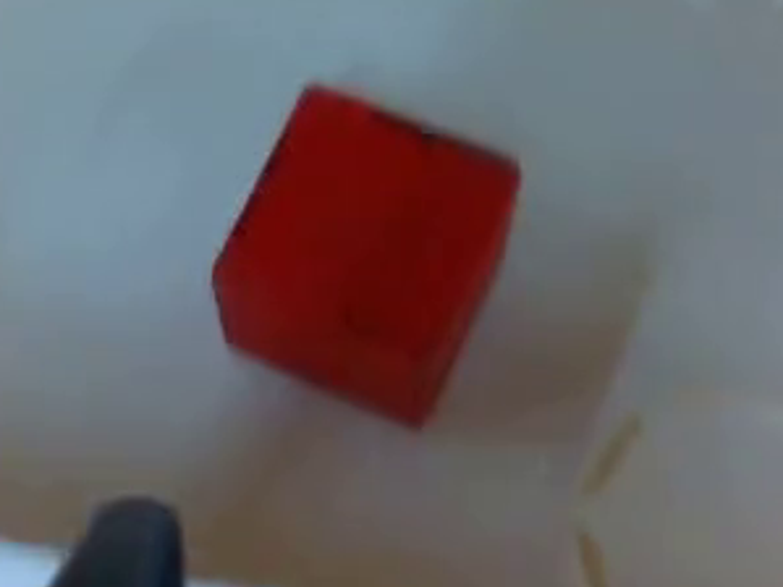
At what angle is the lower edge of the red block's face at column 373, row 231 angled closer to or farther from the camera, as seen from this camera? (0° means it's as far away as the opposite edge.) Closer by 21°
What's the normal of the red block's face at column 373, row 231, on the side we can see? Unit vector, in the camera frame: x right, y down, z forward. x=-0.01, y=-0.33, z=-0.94
